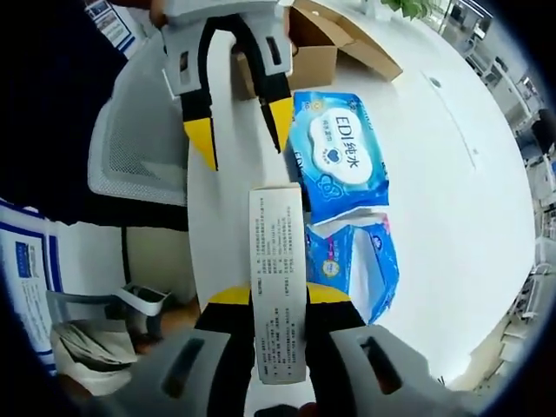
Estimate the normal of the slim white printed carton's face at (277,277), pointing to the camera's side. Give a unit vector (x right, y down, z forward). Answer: [-0.05, -0.22, -0.97]
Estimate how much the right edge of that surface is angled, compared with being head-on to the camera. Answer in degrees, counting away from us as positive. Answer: -3
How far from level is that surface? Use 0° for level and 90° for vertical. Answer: 5°
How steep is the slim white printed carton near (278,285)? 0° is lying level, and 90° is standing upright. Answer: 2°
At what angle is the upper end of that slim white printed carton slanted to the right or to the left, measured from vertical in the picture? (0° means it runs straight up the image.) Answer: to the left by 2°
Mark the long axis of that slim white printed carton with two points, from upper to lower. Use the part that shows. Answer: (275,184) and (282,384)
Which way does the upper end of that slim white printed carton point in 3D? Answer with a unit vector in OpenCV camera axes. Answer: [-0.04, -0.97, 0.22]
